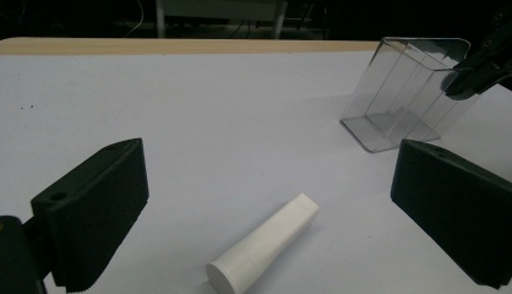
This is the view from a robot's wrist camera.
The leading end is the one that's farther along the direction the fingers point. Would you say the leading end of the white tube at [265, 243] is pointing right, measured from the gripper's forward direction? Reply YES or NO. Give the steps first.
Ends: right [313, 200]; left [214, 289]
Axis, left to right (right, down, forward): (0.68, -0.37, 0.63)
Fingers: (-0.01, -0.30, 0.95)
Result: YES
